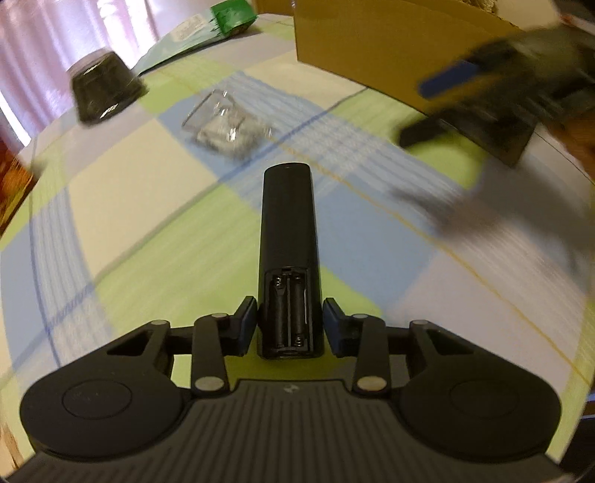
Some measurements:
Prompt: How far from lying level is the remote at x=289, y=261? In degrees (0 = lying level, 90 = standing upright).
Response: 2 degrees.

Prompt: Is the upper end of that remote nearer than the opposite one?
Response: No.

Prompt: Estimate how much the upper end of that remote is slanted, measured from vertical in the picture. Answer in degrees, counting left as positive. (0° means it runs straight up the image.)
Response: 1

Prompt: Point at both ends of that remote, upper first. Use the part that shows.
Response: x=288, y=162 and x=290, y=358

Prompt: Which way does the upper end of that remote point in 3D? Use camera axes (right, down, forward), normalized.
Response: (-0.03, -0.85, 0.53)

